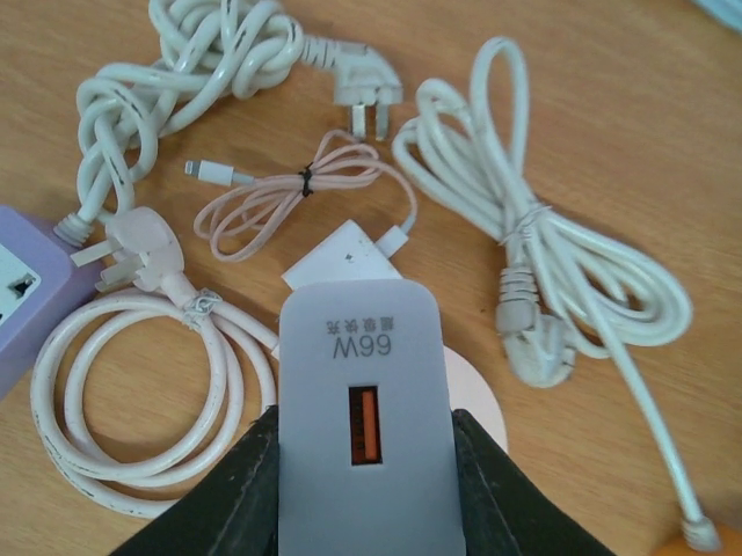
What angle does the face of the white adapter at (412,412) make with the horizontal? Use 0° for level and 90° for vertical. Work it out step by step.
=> Normal (right, down, forward): (0.01, -0.28, -0.96)
Up: (0.09, -0.13, -0.99)
Result: 10°
